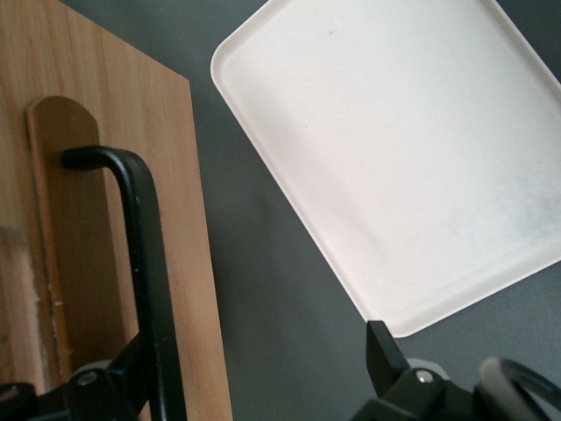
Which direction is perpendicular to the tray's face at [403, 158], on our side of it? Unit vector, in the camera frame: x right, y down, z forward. [-0.29, 0.06, -0.96]
